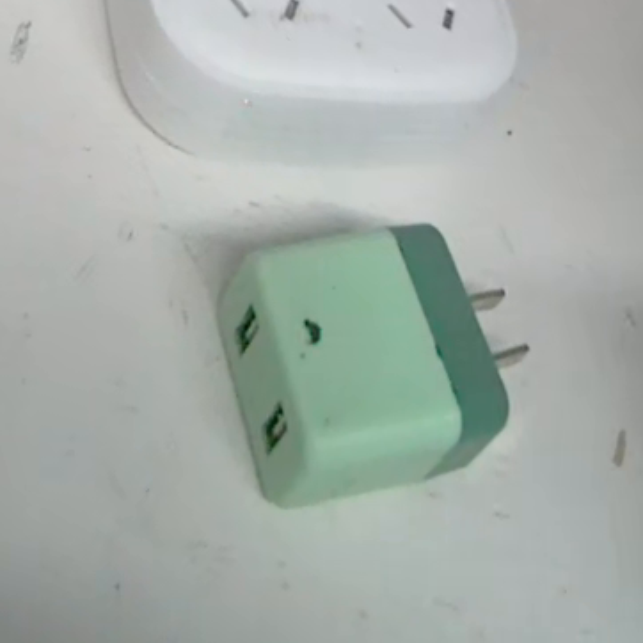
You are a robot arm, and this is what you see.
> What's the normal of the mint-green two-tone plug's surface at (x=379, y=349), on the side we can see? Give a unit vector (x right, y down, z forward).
x=0.33, y=-0.43, z=-0.84
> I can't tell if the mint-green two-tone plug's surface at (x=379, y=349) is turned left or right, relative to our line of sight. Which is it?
right
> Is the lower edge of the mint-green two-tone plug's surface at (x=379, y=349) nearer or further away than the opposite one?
nearer
